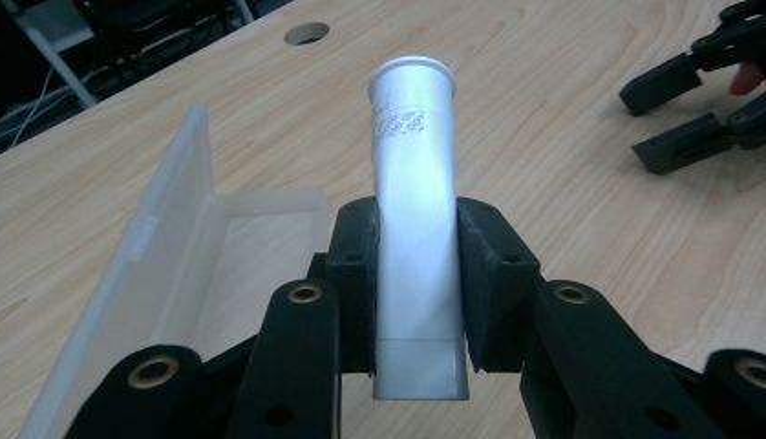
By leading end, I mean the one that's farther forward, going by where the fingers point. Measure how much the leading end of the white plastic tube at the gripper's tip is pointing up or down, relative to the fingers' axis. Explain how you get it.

Ends: upper 412,57; lower 421,399
Axis, lower to upper (right, down, forward): x=0.00, y=-0.95, z=0.30
Fingers: x=-0.01, y=-0.30, z=0.95
Result: 55 deg up

